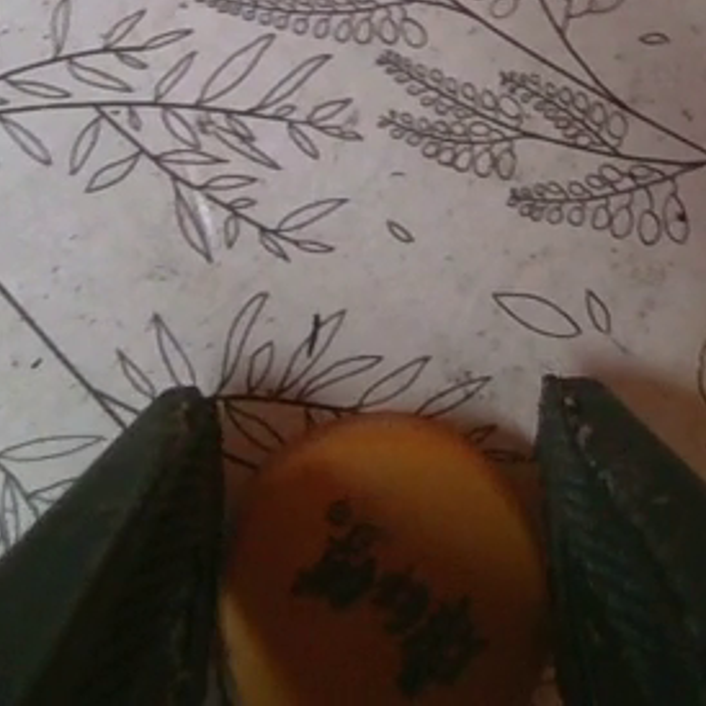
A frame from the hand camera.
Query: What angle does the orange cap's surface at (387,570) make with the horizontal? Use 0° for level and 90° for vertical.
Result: 5°
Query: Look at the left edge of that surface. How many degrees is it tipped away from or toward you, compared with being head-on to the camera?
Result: toward me by 3°
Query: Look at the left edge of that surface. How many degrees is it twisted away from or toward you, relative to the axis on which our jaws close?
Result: toward me by 3°
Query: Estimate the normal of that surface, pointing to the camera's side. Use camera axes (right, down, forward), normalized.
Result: (0.02, -0.09, -1.00)
